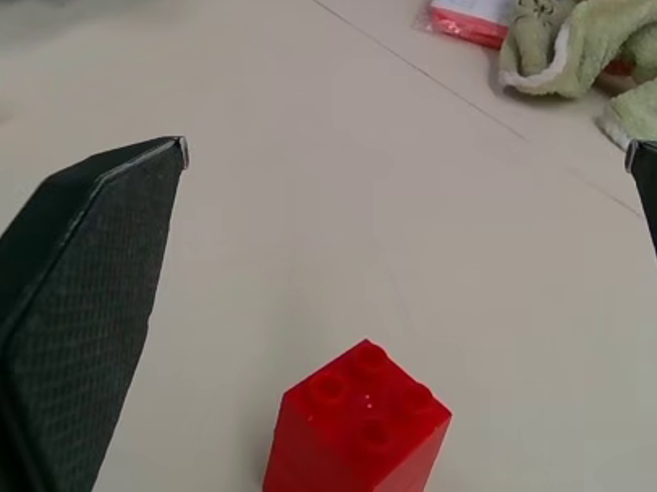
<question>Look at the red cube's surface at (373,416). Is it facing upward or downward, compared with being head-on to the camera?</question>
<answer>upward</answer>
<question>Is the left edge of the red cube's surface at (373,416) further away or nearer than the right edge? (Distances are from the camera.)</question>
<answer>nearer</answer>
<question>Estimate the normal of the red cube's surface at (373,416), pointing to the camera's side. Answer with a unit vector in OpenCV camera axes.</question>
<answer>x=0.12, y=-0.74, z=-0.66</answer>
